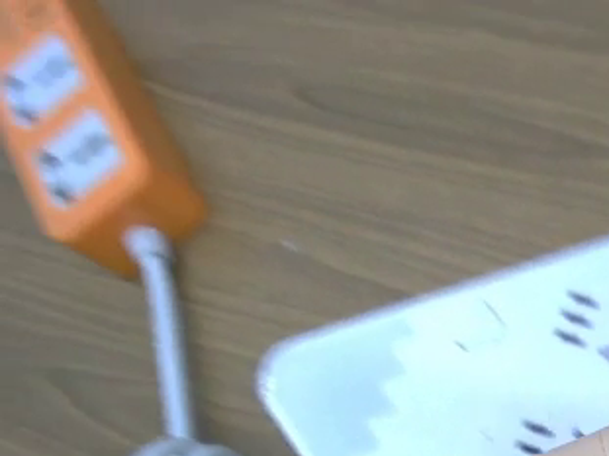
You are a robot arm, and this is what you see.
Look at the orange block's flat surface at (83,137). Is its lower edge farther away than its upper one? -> no
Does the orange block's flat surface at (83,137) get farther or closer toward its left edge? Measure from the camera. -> farther
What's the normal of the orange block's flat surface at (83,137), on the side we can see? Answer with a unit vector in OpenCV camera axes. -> [-0.56, -0.46, -0.69]
